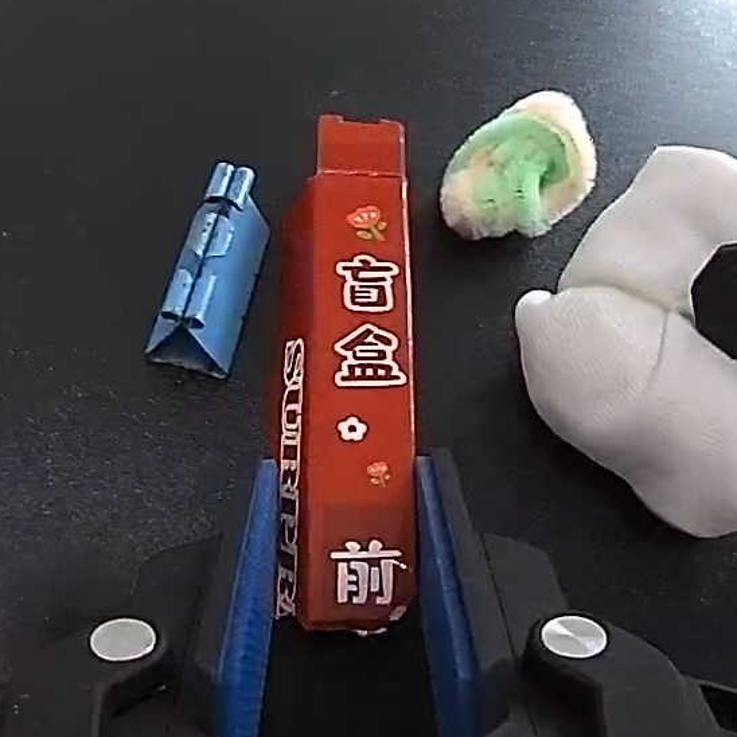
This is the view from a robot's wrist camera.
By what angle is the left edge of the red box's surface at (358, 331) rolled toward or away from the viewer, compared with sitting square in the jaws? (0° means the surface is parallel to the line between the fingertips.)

5 degrees toward

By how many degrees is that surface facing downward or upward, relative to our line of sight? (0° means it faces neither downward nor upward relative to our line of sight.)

30 degrees up

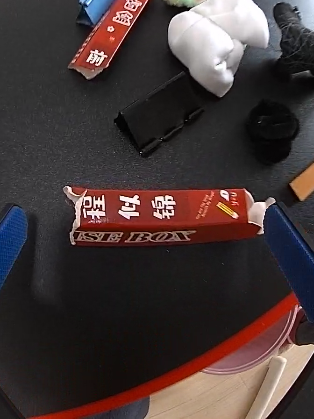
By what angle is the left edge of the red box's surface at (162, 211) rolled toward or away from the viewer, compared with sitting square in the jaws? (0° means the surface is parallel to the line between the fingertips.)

5 degrees toward

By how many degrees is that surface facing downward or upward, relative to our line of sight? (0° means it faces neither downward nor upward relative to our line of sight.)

9 degrees up

